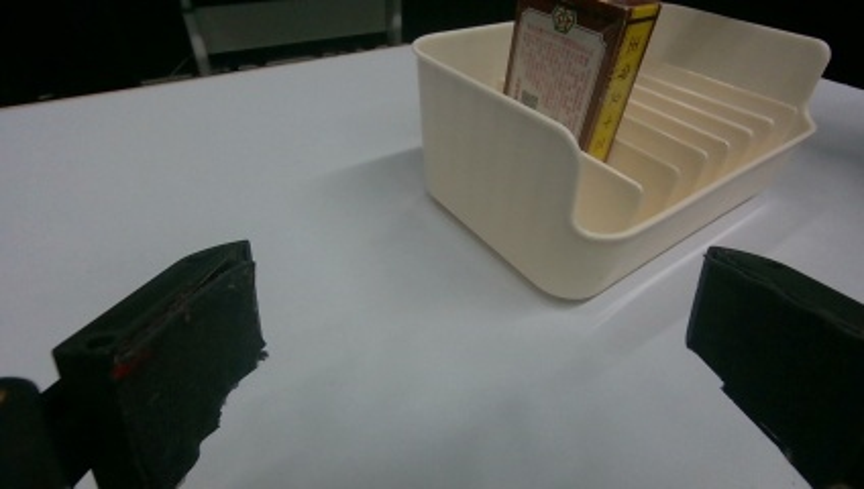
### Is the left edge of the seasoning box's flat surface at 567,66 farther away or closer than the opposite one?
farther away

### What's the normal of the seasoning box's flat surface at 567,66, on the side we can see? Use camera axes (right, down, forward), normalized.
(-0.78, 0.33, -0.53)

